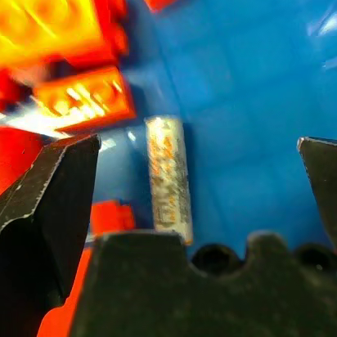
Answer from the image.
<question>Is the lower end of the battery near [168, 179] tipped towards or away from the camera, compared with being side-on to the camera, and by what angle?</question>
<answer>away by 4 deg</answer>
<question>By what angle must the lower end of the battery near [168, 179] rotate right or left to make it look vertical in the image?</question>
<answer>turn it left by 6 deg</answer>
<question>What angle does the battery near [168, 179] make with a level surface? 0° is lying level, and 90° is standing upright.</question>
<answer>4 deg</answer>
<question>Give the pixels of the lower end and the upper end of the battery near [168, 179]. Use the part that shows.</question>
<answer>[175, 245] and [162, 115]</answer>
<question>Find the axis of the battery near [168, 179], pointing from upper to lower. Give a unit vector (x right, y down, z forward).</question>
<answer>(0.11, 0.99, 0.03)</answer>
